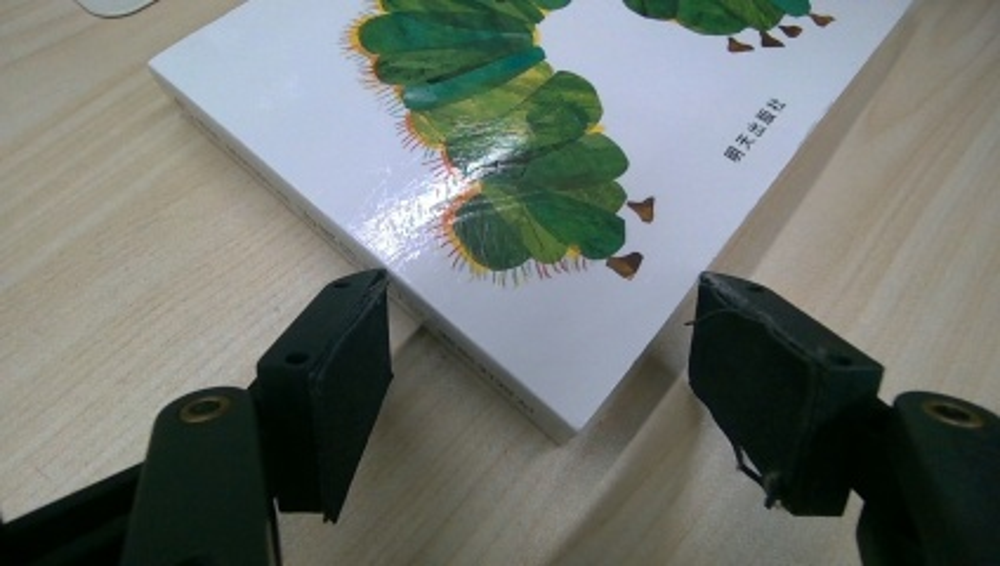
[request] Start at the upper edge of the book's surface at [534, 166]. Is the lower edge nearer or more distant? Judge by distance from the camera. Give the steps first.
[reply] Normal (right, down, forward): [0.06, -0.42, -0.91]
Result: nearer
